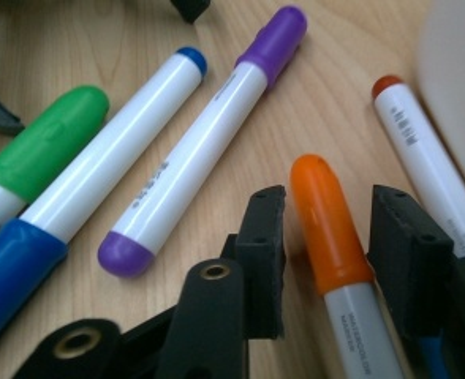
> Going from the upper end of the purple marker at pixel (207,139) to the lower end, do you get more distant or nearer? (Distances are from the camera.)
nearer
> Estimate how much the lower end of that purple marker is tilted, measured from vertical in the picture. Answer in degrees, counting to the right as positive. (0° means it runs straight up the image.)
-35
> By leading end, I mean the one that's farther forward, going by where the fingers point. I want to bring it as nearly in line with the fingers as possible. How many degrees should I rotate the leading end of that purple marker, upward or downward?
turn it downward by 41°
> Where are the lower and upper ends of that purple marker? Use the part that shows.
(113,273) and (299,10)
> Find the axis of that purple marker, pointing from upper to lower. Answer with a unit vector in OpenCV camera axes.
[-0.47, 0.79, -0.39]
